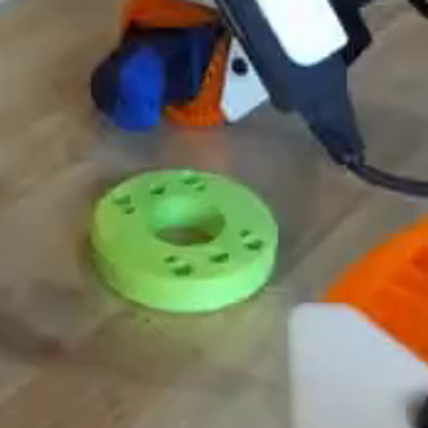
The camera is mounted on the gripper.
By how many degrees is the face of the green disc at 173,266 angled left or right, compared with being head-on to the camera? right by 2 degrees
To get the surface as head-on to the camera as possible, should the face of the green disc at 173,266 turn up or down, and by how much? turn it down by 49 degrees
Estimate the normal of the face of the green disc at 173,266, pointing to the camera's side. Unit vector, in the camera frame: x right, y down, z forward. [0.05, -0.80, -0.60]
